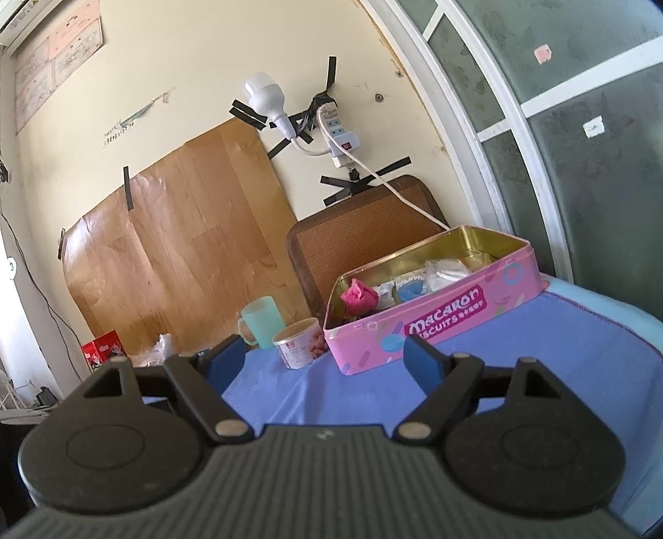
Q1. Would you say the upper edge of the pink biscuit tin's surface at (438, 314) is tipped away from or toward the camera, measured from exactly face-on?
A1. toward

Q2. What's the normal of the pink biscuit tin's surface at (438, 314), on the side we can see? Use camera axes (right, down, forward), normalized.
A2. (-0.08, 0.23, -0.97)

